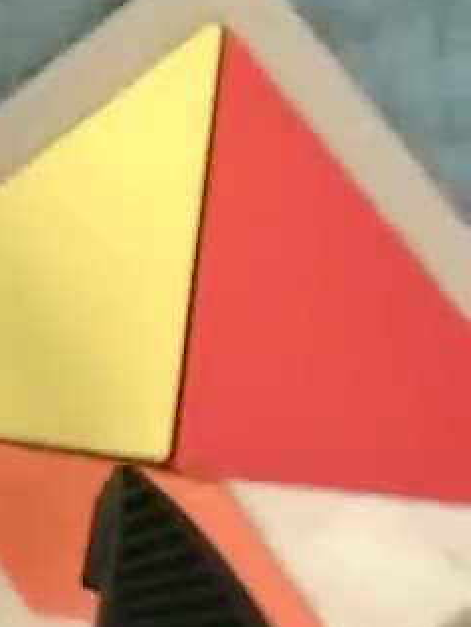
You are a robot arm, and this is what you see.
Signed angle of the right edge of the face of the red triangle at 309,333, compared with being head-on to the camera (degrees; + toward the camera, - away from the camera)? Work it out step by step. Normal (right, down, forward): [0.39, -0.05, -0.92]
Result: -26
